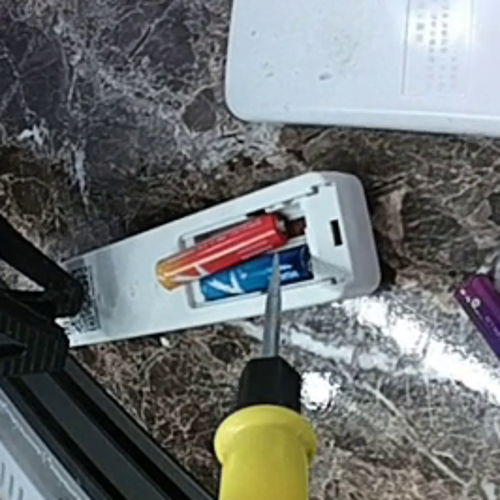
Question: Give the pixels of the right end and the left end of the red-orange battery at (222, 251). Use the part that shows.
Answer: (285, 223) and (158, 279)

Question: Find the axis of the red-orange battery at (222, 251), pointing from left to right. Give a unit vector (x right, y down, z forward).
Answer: x=0.80, y=-0.34, z=-0.50

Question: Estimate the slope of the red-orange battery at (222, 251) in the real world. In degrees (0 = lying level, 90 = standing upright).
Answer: 9 degrees.

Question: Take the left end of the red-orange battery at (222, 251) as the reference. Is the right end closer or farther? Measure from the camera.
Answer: Closer.

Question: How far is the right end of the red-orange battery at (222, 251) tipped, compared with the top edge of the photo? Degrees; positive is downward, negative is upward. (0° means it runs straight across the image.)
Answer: -24

